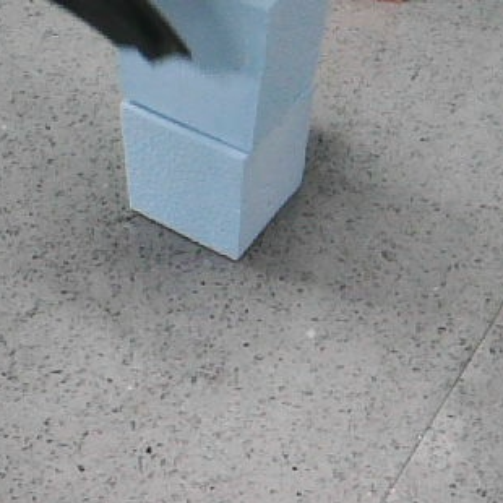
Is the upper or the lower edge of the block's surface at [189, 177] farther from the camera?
lower
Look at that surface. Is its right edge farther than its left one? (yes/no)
no
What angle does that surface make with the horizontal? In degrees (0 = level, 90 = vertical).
90°
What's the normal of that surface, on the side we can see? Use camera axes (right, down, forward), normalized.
x=-0.51, y=0.63, z=-0.59
